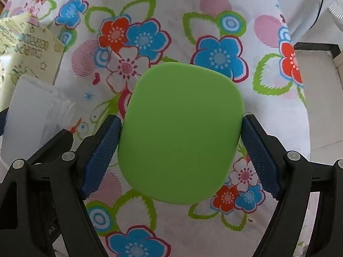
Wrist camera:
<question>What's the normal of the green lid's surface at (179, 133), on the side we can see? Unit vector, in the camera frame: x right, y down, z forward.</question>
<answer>x=-0.07, y=0.03, z=-1.00</answer>
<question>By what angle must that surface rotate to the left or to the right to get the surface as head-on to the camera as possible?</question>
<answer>turn it to the right by 2°</answer>
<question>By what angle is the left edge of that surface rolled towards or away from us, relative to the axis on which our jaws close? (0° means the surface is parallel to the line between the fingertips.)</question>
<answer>away from us by 1°</answer>
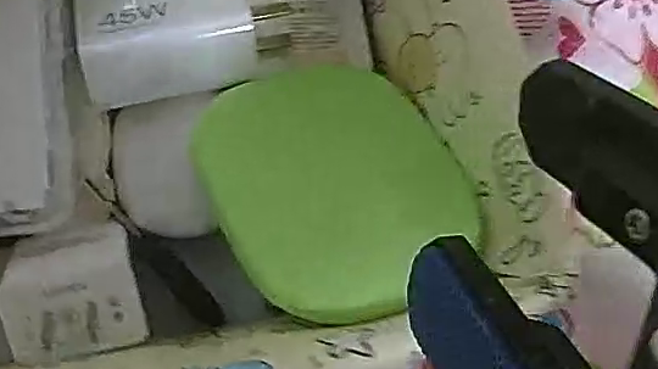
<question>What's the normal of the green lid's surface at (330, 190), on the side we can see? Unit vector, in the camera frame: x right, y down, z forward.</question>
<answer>x=0.10, y=-0.58, z=-0.81</answer>
